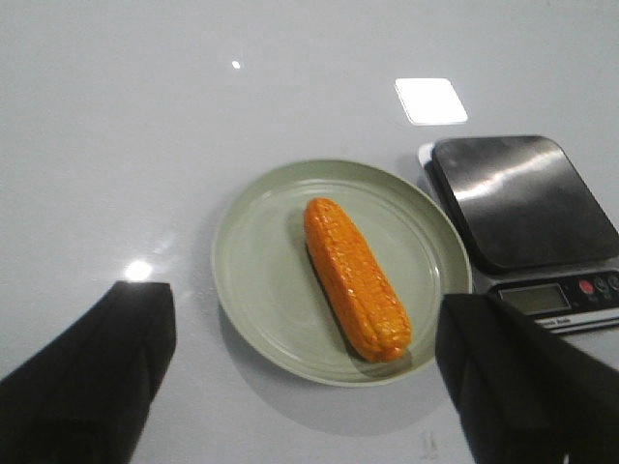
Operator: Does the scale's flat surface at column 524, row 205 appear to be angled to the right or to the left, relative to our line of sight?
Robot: right
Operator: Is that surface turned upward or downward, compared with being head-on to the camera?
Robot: up
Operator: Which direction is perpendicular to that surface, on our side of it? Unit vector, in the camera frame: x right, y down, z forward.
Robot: x=0.17, y=-0.54, z=-0.82
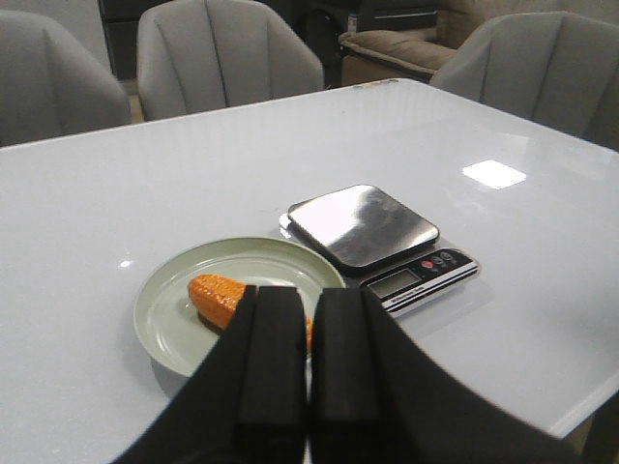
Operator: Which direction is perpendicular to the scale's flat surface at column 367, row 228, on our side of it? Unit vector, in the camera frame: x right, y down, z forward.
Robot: x=0.04, y=-0.82, z=-0.57
